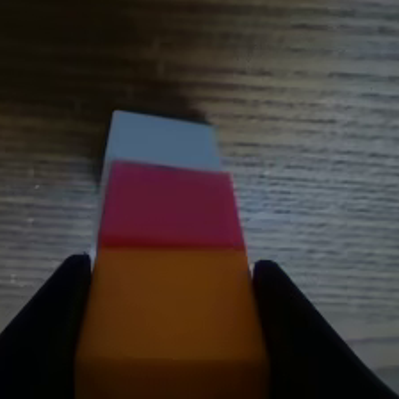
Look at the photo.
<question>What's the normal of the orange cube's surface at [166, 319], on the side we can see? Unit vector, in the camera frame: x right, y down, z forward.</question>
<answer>[0.04, -0.83, -0.56]</answer>
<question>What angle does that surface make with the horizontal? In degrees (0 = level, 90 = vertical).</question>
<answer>85 deg</answer>
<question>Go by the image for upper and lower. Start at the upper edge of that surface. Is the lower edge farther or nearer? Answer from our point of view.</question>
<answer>nearer</answer>
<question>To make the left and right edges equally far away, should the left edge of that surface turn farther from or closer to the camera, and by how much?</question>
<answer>turn it 1 deg farther from the camera</answer>
